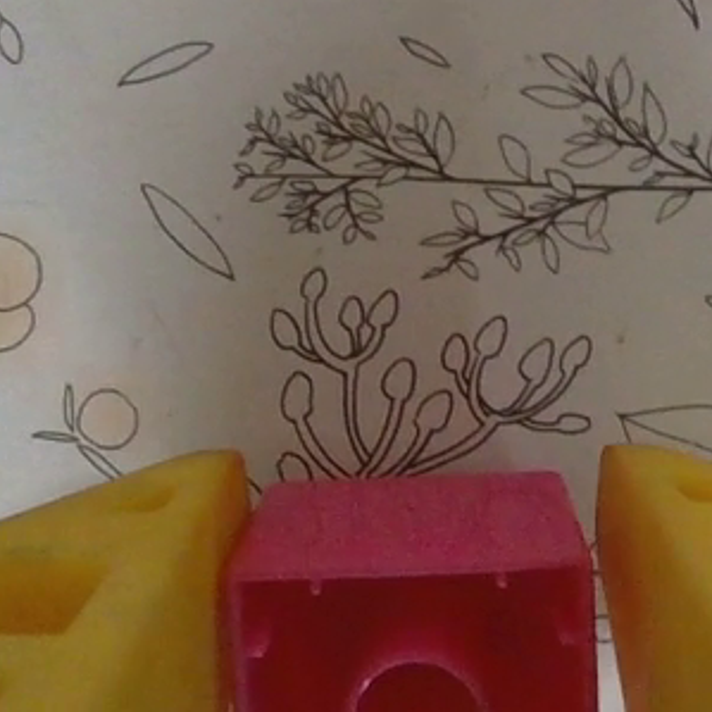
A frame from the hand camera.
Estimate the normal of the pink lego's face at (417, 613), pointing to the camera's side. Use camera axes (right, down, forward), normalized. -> [-0.08, 0.26, -0.96]
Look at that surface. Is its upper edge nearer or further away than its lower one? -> nearer
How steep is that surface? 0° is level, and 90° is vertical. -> 1 degree
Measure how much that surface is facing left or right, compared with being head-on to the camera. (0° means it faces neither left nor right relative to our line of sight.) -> left by 1 degree
